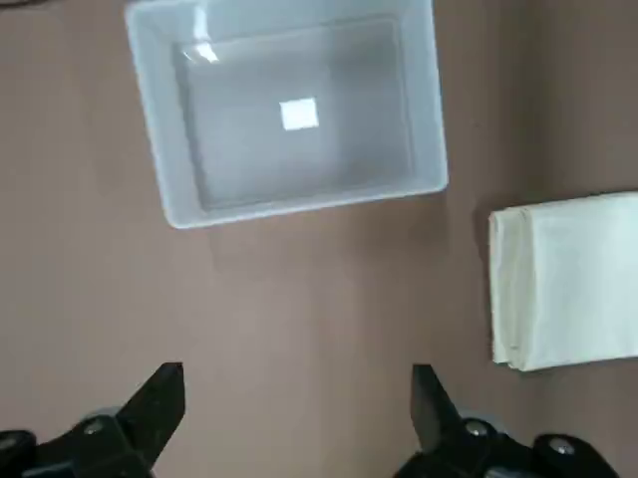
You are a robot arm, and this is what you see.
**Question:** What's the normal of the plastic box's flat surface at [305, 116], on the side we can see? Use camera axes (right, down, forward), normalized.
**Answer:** x=0.01, y=0.15, z=-0.99

